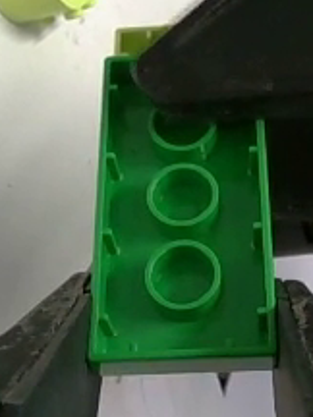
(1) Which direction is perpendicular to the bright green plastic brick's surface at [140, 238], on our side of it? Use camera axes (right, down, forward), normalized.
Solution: [-0.08, -0.48, -0.88]
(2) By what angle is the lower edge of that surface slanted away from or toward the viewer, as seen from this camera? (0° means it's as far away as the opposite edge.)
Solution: toward by 26°
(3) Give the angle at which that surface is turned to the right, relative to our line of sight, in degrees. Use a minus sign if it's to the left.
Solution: -6
